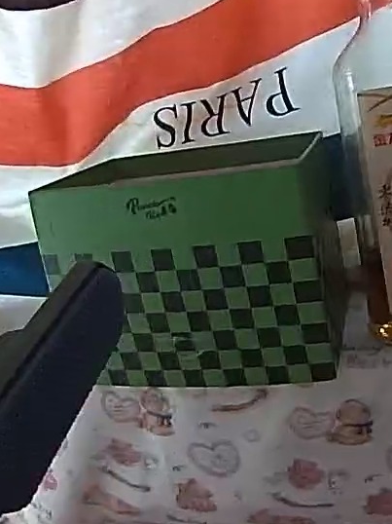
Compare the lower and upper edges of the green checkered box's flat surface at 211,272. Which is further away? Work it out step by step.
Normal (right, down, forward): x=-0.29, y=0.34, z=-0.89
Result: lower
